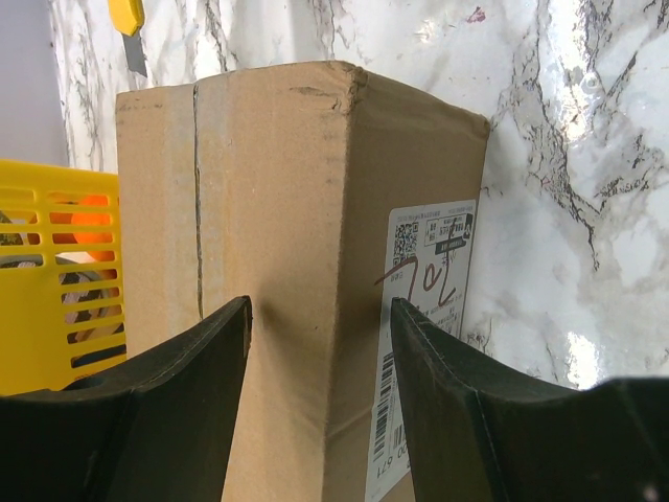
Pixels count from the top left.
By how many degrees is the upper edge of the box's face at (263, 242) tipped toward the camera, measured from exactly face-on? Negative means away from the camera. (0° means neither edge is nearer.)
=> 9
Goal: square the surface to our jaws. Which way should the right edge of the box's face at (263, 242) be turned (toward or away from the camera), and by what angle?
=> Turn it away from the camera by 41 degrees
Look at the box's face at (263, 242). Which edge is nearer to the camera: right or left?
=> The right edge
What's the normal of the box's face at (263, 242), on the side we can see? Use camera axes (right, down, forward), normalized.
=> x=-0.66, y=0.11, z=-0.74
